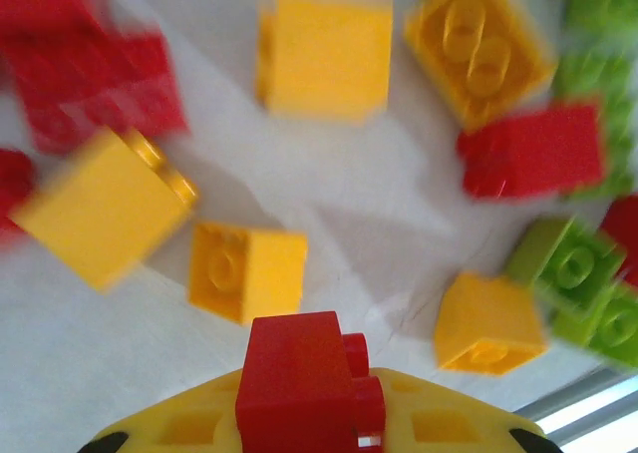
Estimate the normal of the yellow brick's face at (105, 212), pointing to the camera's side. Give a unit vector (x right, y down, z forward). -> x=0.17, y=0.05, z=-0.98
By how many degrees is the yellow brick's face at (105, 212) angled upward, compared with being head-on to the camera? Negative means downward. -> -1
